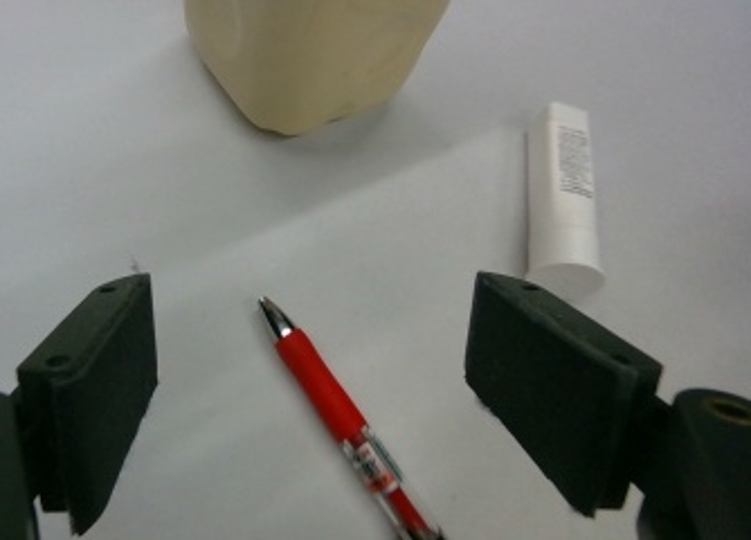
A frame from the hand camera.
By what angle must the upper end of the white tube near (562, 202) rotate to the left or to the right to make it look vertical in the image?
Turn it right by 2 deg.
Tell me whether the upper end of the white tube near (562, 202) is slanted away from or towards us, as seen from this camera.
Away.
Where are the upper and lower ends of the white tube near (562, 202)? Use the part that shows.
(558, 103) and (566, 298)
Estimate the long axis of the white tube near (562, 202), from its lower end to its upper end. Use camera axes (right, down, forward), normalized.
(0.15, -0.85, 0.51)
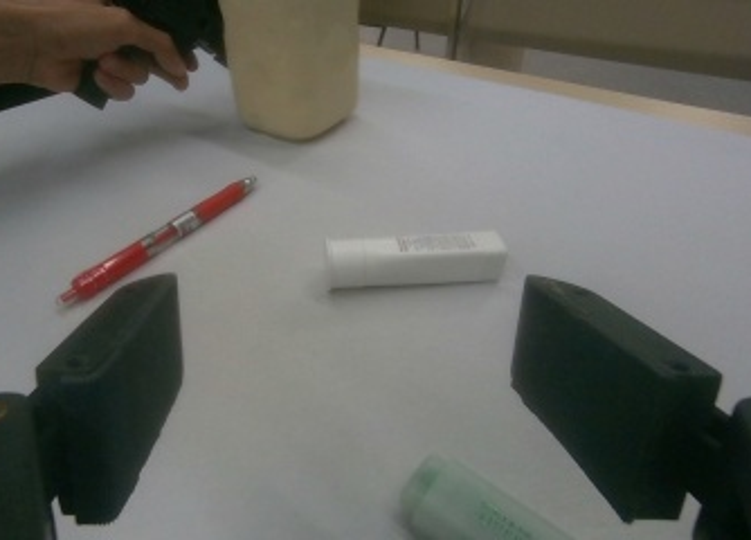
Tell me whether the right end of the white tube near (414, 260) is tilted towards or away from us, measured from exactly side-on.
Away.
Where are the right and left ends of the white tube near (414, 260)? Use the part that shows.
(507, 256) and (328, 265)
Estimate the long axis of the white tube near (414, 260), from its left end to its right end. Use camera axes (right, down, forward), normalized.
(0.98, -0.05, 0.20)
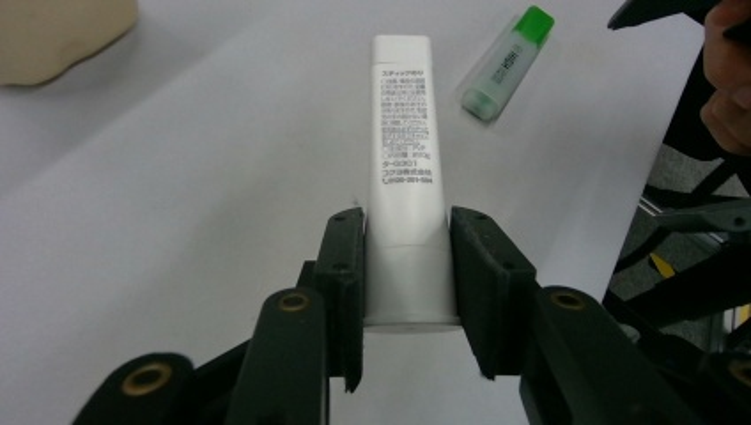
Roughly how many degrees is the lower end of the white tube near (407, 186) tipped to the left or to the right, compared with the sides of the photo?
Right by 3 deg.
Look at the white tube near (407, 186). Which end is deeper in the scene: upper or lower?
Upper.
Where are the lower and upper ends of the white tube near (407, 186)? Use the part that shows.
(414, 332) and (400, 34)
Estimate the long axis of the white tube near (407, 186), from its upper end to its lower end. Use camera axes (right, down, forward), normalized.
(0.01, 0.93, -0.36)
